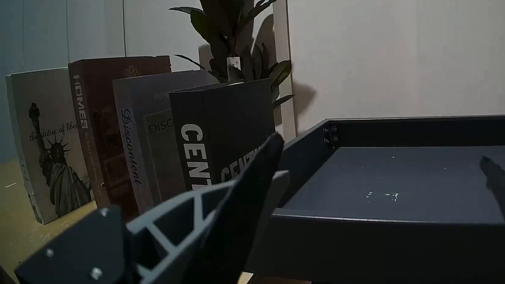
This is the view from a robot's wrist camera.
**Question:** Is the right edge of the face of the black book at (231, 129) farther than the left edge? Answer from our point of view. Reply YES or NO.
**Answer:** YES

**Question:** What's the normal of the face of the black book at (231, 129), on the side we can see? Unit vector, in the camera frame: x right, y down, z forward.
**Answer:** [0.85, 0.00, -0.52]

